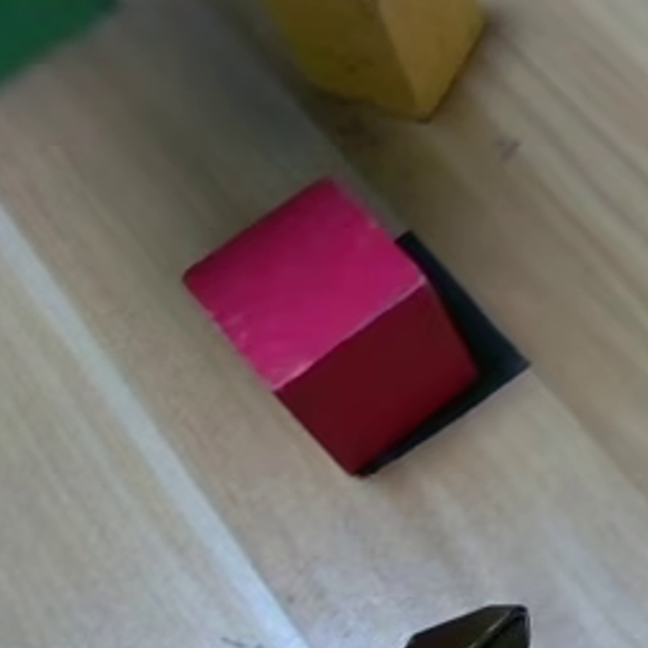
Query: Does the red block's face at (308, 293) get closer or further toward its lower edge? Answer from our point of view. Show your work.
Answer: Normal (right, down, forward): (-0.38, -0.54, -0.75)
Result: closer
